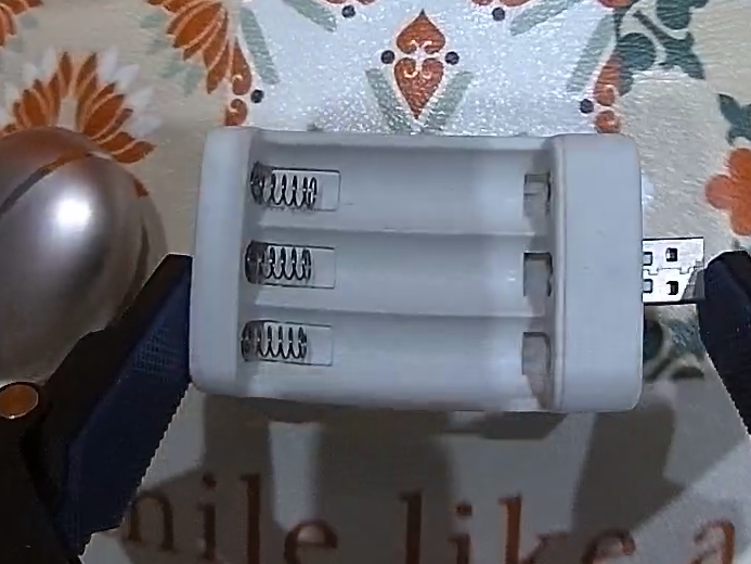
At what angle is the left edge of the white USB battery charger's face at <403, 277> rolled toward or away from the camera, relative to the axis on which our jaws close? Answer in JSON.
{"direction": "none", "degrees": 0}
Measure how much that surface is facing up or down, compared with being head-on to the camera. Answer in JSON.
{"direction": "up", "degrees": 4}
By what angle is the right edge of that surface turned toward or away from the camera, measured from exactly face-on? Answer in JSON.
{"direction": "toward", "degrees": 4}
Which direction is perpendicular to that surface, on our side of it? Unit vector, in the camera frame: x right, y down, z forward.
[-0.11, -0.07, -0.99]
